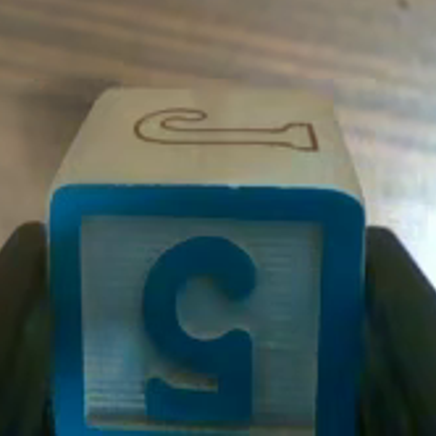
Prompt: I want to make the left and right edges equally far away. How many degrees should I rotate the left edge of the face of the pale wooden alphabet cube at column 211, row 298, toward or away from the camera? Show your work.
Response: Normal (right, down, forward): x=-0.05, y=0.41, z=-0.91
Result: Turn it 4 degrees toward the camera.

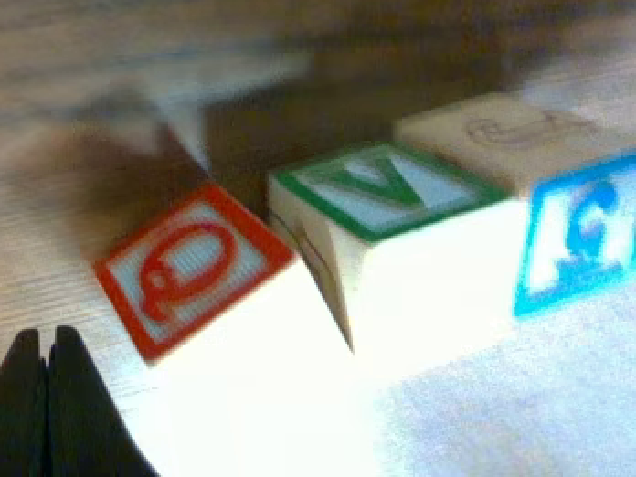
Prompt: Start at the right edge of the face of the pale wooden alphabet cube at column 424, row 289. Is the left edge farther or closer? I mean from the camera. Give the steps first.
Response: Normal (right, down, forward): x=0.54, y=0.47, z=-0.70
Result: Closer.

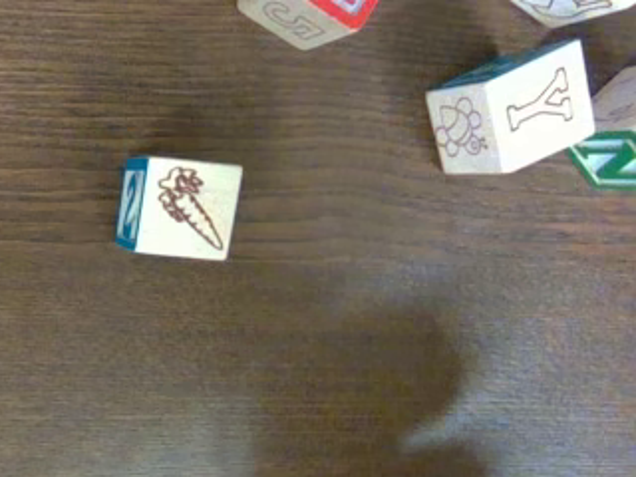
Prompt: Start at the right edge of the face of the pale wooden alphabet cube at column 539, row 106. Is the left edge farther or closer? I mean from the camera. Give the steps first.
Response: Normal (right, down, forward): x=0.47, y=0.14, z=-0.87
Result: Closer.

